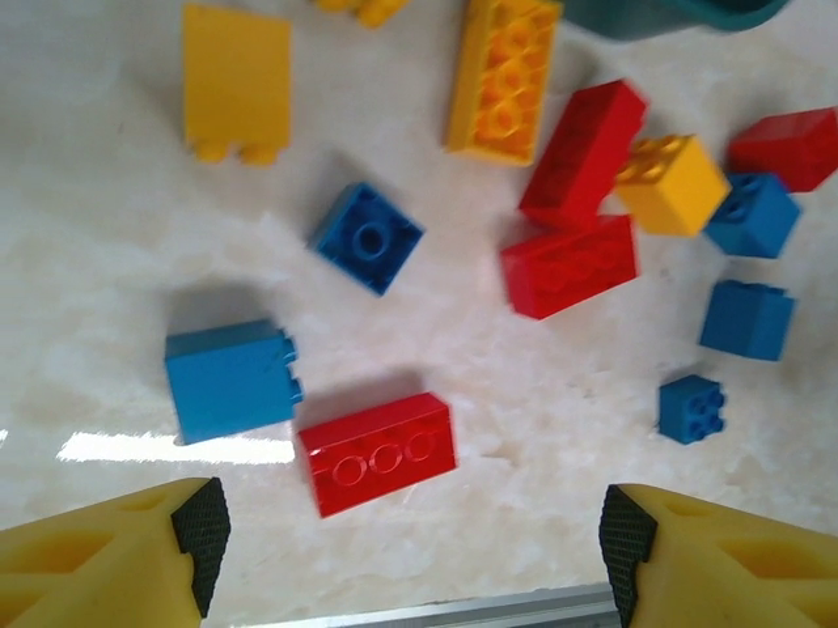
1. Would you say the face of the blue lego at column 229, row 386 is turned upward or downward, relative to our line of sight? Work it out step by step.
Normal (right, down, forward): (0.41, 0.18, -0.89)
Result: down
